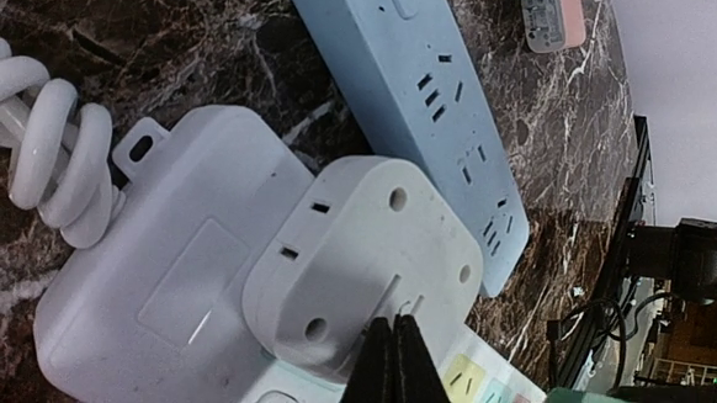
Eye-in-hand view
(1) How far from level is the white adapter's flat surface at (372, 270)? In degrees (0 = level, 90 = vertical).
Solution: 2 degrees
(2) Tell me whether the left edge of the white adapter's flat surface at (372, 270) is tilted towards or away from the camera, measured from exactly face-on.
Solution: Towards
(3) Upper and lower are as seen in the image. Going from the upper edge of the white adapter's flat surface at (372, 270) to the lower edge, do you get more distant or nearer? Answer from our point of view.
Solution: More distant
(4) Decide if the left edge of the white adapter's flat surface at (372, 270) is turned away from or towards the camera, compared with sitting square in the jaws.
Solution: Towards
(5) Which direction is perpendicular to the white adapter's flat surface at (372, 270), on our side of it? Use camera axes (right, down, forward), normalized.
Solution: x=0.63, y=0.14, z=-0.76
